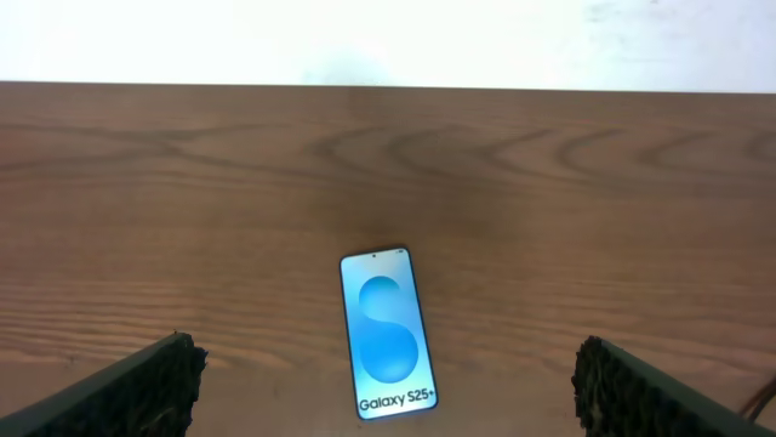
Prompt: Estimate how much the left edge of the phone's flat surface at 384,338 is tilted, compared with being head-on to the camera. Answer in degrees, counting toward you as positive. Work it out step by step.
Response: Normal (right, down, forward): (-0.02, -0.39, -0.92)
Result: -2

